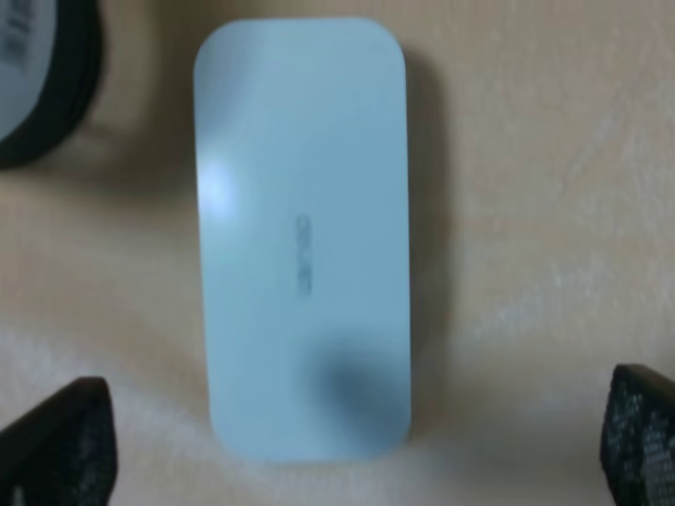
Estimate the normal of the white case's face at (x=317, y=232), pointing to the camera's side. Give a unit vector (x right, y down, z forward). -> x=-0.01, y=0.12, z=-0.99
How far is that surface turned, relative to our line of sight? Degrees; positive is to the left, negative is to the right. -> 2
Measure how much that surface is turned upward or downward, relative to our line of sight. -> down by 5°
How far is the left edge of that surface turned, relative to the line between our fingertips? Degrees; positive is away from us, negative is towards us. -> 1
